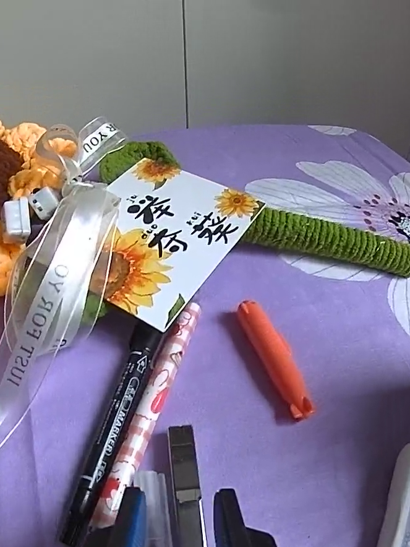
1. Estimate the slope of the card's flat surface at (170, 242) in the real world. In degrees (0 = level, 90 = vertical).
10°
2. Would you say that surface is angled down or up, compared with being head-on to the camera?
Up
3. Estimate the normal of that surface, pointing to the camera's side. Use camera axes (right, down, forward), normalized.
[0.10, -0.62, -0.78]
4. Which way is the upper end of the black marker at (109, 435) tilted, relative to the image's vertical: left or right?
Right
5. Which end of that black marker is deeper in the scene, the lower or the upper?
Upper
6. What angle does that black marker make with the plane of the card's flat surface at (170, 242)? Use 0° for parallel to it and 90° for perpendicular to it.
7°
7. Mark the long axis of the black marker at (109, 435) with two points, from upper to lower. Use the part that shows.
(155, 327) and (68, 545)
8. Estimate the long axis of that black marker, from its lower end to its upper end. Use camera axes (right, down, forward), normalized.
[0.26, -0.66, 0.71]
